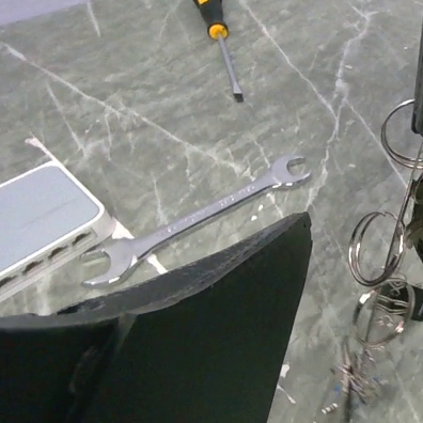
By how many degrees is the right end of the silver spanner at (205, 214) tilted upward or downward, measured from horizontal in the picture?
Up by 27°.

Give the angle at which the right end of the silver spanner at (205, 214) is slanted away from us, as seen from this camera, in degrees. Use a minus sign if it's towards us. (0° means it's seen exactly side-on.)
8

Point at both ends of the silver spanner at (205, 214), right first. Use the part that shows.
(306, 161) and (79, 279)

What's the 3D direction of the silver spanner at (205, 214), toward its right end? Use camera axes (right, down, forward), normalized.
[0.86, -0.48, 0.14]

